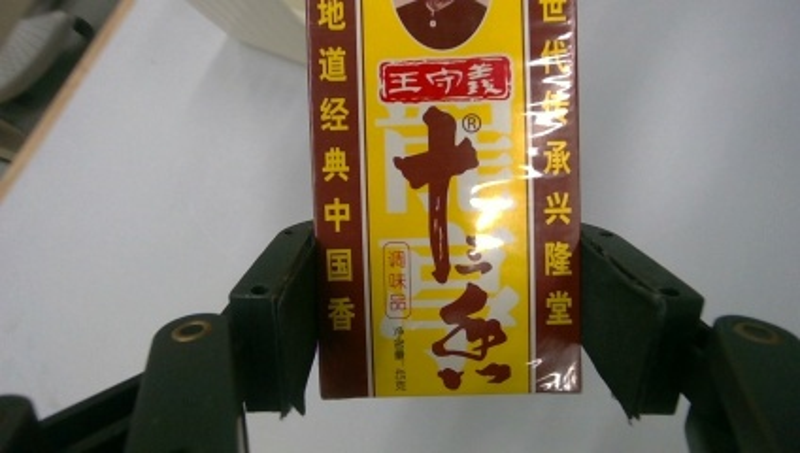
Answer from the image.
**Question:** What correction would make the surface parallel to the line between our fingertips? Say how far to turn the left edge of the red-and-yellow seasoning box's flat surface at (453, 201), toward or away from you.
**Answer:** Turn it 2° toward me

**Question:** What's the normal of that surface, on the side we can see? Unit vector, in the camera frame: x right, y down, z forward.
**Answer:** [-0.04, 0.04, -1.00]

